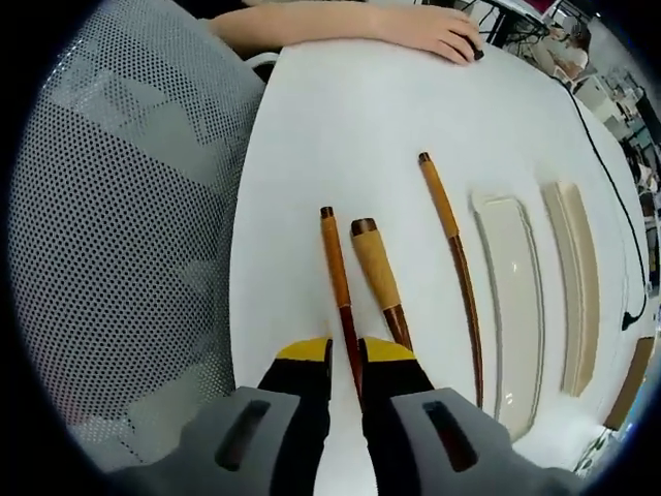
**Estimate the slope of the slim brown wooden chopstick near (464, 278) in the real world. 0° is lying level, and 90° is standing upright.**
1°

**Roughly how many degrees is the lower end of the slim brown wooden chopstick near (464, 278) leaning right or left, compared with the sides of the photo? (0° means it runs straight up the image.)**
Right by 13°

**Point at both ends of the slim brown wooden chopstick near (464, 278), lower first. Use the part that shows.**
(479, 407) and (421, 153)

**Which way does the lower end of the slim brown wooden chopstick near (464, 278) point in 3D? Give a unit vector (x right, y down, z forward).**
[0.23, 0.96, -0.16]

